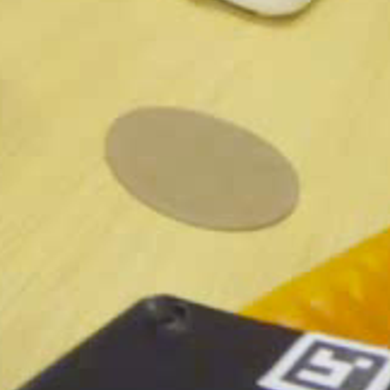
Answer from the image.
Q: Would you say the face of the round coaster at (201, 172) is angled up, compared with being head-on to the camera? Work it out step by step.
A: Normal (right, down, forward): (0.16, -0.65, -0.74)
Result: yes
